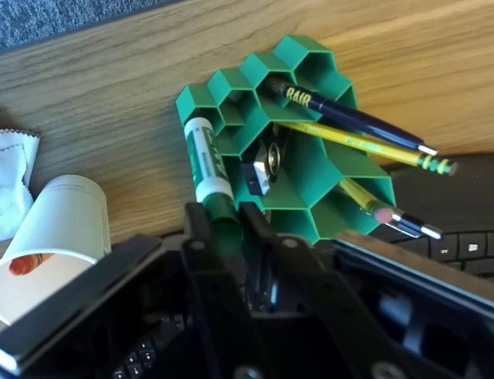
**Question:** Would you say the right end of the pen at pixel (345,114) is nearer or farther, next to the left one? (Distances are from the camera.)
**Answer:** nearer

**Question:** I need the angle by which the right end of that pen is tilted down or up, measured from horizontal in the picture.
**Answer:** down by 23°

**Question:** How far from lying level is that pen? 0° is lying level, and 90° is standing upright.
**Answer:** 47°

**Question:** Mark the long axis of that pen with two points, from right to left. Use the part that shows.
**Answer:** (436,153) and (266,80)

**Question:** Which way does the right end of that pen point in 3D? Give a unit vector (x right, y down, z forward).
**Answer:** x=0.79, y=0.51, z=-0.35

